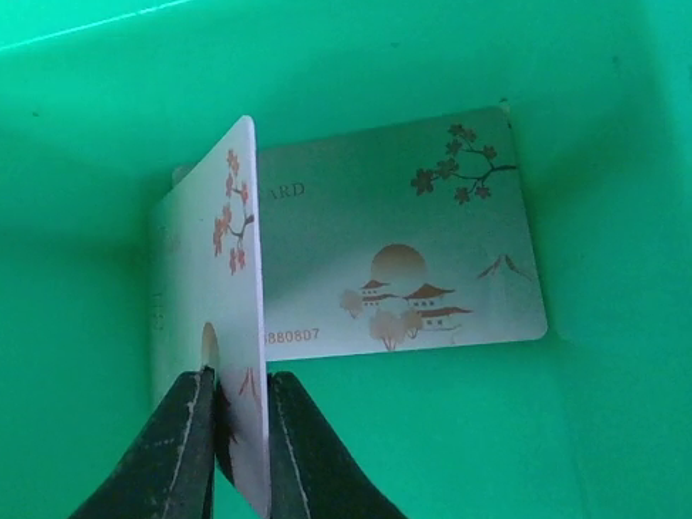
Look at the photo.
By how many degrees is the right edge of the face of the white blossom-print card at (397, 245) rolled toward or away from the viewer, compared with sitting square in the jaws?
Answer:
18° toward.
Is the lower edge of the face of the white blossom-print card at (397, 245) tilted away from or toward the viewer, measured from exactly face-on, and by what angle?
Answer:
3° toward.
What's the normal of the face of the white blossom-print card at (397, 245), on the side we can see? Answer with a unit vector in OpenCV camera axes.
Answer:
(-0.12, -0.03, -0.99)
